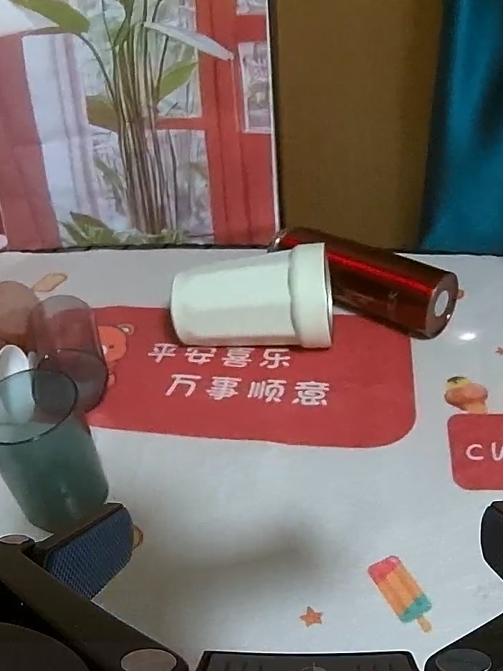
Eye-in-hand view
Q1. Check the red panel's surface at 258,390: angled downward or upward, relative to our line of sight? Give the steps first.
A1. Normal (right, down, forward): [-0.09, -0.83, -0.55]
Result: upward

